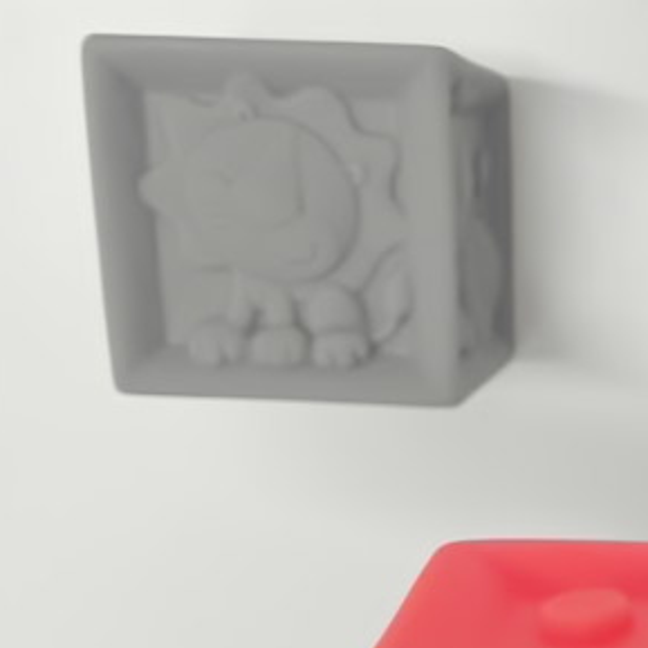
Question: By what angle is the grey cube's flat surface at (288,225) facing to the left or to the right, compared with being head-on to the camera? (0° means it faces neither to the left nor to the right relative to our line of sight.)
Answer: Left by 23 deg

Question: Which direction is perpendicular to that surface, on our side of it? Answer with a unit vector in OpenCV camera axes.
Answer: x=-0.36, y=0.09, z=-0.93

